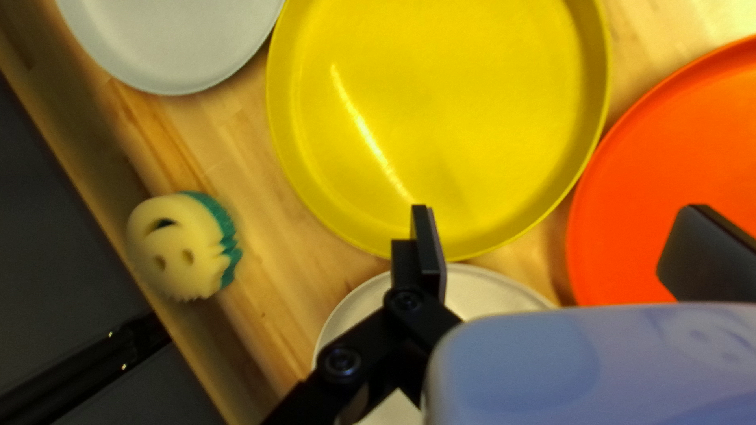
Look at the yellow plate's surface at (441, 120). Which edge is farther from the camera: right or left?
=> Left.
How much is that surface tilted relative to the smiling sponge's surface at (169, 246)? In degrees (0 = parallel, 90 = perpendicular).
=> 2°.
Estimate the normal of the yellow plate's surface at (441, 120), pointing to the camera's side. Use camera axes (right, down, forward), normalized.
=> [-0.28, 0.20, -0.94]
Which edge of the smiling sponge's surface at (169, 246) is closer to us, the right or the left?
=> Right.
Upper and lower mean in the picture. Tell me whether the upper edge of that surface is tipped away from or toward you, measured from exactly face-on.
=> Toward.
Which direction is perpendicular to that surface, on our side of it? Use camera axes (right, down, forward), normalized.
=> [-0.27, 0.22, -0.94]
